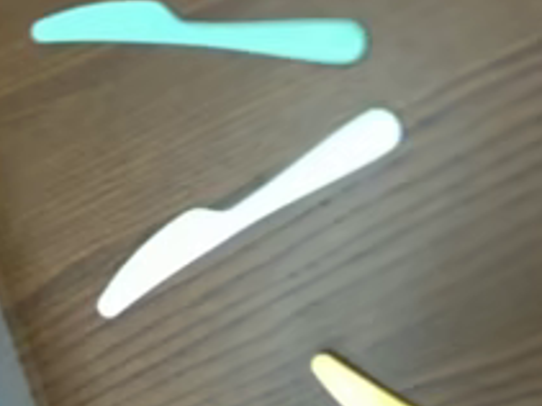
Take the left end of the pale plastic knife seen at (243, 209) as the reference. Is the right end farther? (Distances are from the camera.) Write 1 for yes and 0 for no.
0
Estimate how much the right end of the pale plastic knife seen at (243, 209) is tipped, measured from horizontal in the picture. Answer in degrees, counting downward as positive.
-30
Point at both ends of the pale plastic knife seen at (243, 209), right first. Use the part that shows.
(398, 121) and (90, 297)
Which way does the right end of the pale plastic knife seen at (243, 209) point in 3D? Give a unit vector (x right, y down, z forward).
[0.86, -0.49, -0.17]
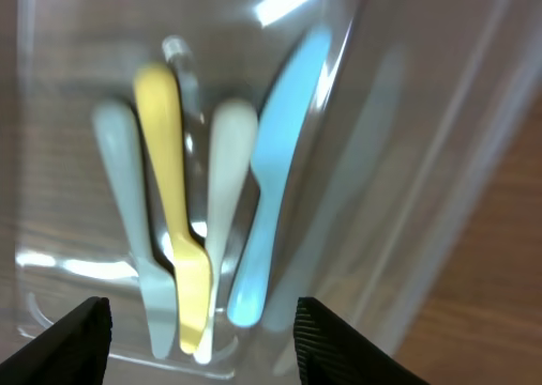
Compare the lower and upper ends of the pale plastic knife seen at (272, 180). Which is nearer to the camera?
Upper
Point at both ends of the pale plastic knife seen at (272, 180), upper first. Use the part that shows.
(305, 24) and (241, 326)
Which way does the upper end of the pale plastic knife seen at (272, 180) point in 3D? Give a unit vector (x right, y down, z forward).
[0.20, -0.93, -0.30]
